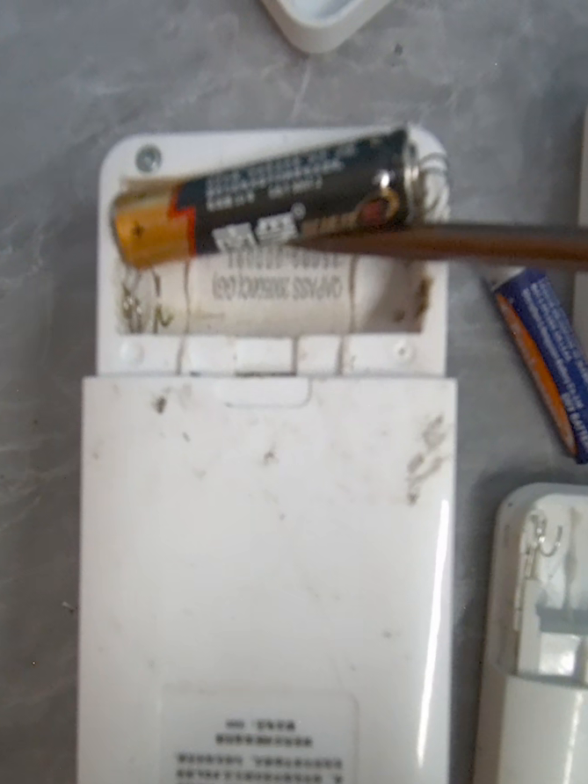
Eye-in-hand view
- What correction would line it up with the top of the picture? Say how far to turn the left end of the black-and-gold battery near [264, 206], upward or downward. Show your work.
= Ends: left [115, 238]; right [419, 172]
Result: Turn it up by 12 degrees
